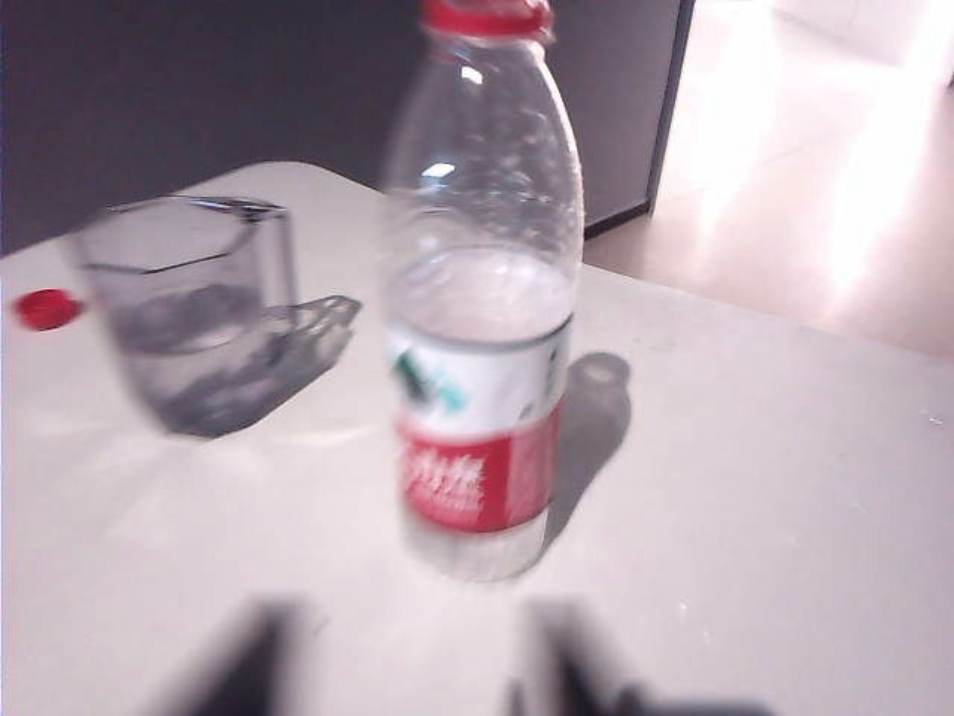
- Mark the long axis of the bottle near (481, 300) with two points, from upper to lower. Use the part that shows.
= (483, 0) and (480, 579)
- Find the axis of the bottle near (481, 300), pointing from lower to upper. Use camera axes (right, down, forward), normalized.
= (0.00, -0.85, -0.53)
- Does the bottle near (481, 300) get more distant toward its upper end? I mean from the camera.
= no
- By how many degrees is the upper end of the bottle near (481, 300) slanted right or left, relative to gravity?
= 2° left
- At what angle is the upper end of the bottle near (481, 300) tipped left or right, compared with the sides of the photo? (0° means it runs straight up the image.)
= 0°
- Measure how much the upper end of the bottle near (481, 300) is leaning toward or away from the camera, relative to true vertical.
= 4° away
